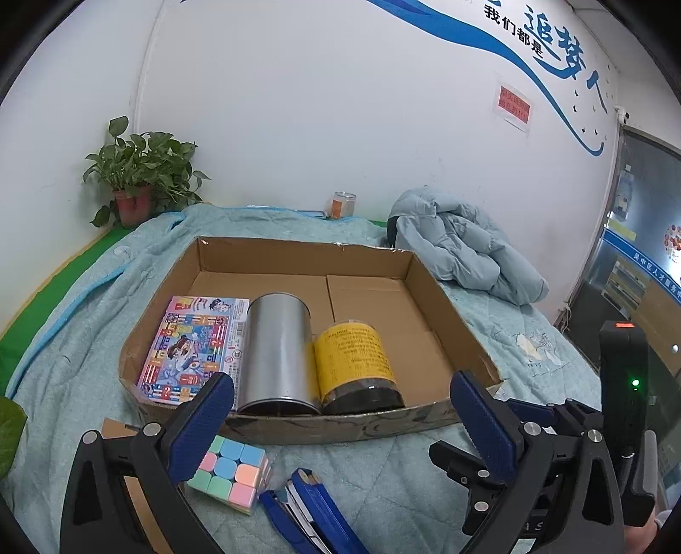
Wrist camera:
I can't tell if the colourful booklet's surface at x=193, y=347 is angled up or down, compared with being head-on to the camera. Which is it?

Up

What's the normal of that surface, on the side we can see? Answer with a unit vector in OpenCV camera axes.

(0.18, -0.84, -0.52)

